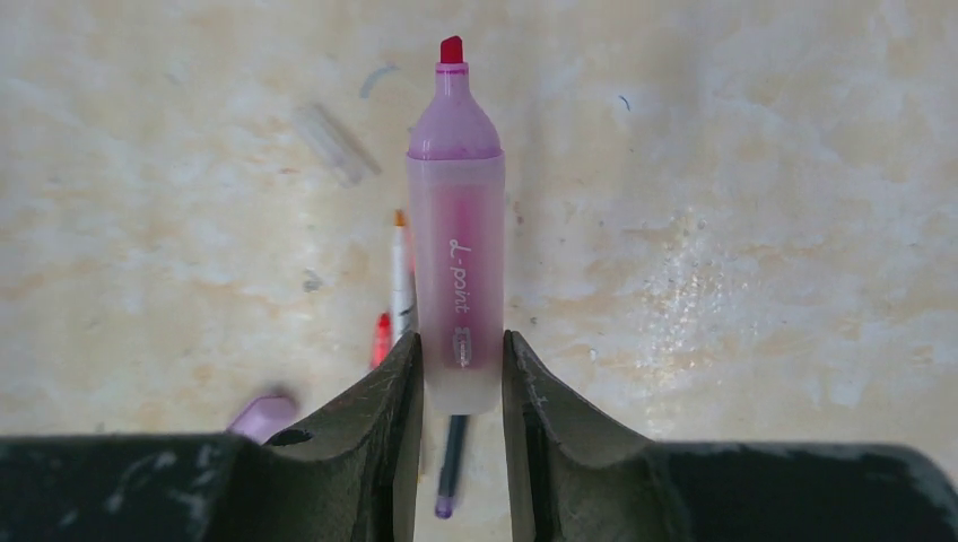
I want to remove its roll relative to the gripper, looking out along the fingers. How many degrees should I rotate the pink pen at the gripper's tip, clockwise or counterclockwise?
Turn it clockwise by 1 degree.

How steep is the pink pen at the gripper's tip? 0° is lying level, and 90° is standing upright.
13 degrees.

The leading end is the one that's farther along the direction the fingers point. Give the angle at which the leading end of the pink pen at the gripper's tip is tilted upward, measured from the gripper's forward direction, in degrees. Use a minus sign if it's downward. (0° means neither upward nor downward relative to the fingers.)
65

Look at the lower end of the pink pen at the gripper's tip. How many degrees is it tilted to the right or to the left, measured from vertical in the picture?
To the right by 1 degree.

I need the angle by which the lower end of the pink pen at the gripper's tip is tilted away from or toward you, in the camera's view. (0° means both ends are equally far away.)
Away from me by 23 degrees.

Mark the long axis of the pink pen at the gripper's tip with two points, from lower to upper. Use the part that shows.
x=461, y=414 and x=452, y=36

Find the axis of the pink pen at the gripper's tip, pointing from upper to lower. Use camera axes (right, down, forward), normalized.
(0.01, 0.91, 0.41)

